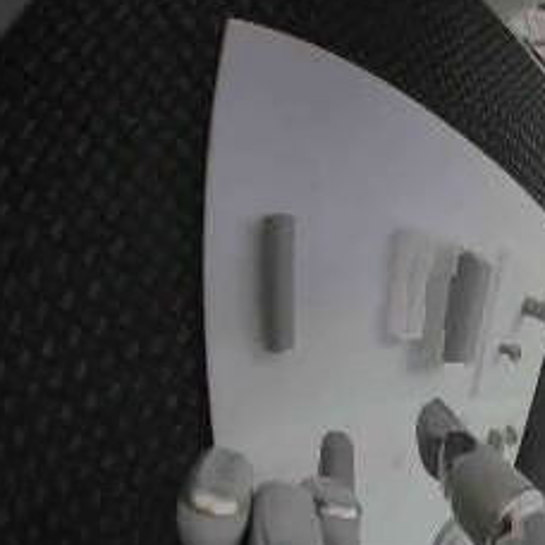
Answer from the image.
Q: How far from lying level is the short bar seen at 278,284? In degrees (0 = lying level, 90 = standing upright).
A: 0 deg.
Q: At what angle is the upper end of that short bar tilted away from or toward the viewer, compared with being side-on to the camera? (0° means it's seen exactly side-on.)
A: Toward by 5 deg.
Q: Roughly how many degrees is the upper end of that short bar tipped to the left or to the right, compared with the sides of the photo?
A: Left by 1 deg.
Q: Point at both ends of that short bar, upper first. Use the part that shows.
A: 278,214 and 280,352
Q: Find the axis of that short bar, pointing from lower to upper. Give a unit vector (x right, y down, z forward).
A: x=-0.04, y=-1.00, z=-0.05
